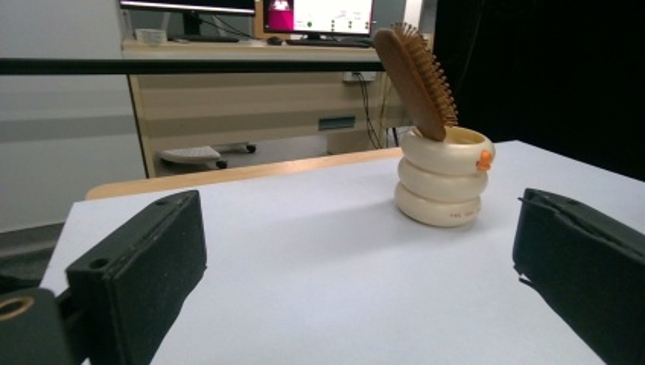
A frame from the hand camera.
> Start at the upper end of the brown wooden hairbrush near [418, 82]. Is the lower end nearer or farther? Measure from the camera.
Farther
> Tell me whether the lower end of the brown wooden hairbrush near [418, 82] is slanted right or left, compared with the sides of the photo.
Right
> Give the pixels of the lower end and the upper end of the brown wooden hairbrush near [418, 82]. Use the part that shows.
[446, 138] and [388, 23]
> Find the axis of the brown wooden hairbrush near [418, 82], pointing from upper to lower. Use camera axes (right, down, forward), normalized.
(0.54, 0.76, 0.36)
